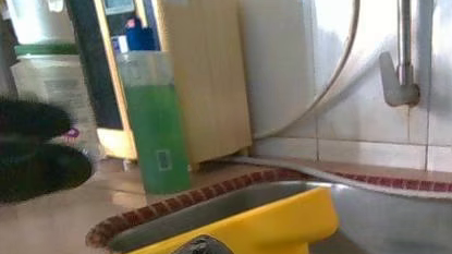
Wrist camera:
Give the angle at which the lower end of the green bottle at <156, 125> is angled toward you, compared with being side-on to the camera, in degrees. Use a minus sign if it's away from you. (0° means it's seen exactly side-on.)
-6
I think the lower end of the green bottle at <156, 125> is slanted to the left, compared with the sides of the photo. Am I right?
no
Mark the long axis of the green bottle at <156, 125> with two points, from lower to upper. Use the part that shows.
<165, 193> and <145, 51>
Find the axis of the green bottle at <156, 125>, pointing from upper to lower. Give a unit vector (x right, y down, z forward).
x=0.06, y=0.99, z=0.10
